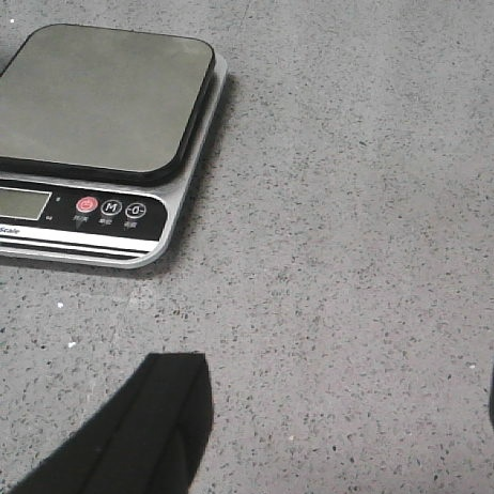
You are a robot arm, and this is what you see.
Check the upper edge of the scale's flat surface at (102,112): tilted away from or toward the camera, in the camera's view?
Away

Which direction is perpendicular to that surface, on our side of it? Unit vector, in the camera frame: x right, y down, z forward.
(-0.06, -0.57, -0.82)

